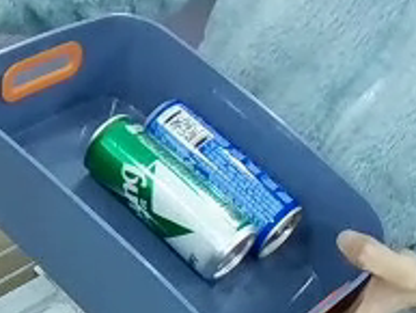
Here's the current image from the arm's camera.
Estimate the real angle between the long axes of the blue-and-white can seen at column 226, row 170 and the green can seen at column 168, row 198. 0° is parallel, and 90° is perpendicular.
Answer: 1°
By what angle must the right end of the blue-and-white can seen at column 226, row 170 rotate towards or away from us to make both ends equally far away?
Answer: turn it away from us by 14°
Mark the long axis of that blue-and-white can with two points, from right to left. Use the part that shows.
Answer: column 294, row 231 and column 156, row 110
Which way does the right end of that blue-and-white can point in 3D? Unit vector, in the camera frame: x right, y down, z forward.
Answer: x=0.73, y=0.63, z=-0.27
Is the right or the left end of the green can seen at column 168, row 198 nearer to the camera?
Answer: the right end
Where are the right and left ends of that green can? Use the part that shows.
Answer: column 237, row 264 and column 96, row 133
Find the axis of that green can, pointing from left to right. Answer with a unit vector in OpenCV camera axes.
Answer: x=0.72, y=0.64, z=-0.26
